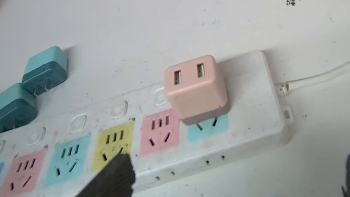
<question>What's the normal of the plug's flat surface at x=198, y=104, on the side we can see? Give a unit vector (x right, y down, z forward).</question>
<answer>x=0.04, y=0.80, z=-0.59</answer>
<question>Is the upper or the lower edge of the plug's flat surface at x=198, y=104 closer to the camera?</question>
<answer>upper</answer>
